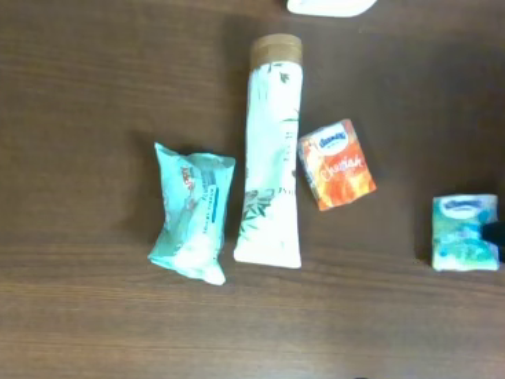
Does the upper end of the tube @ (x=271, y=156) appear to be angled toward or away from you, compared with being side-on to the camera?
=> Away
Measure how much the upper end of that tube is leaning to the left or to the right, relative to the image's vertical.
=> 1 deg right
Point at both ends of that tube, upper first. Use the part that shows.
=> (x=274, y=34) and (x=268, y=266)
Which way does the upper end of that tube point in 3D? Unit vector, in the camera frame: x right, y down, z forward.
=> [0.01, -0.98, 0.19]
